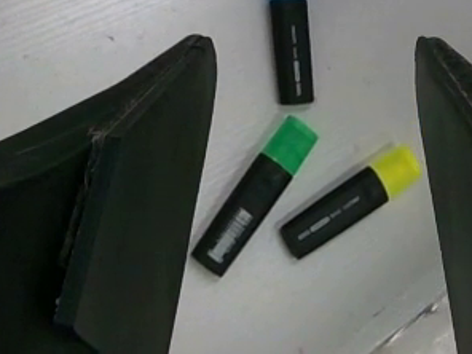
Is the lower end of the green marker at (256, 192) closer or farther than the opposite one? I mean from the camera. Closer
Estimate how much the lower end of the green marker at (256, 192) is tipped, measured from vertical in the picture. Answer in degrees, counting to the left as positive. 35
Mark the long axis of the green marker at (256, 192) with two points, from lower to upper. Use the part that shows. (204, 266) and (305, 124)
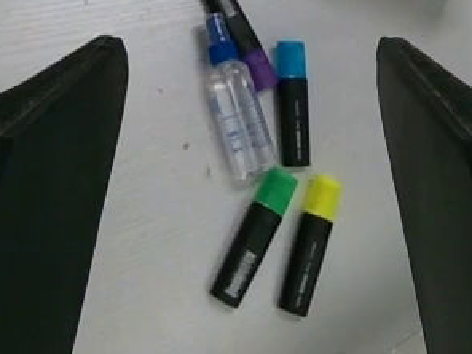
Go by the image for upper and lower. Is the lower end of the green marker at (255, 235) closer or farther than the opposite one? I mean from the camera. Closer
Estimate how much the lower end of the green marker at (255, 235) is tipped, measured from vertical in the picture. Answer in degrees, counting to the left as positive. 27
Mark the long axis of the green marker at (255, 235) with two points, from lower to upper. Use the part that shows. (221, 301) and (286, 173)
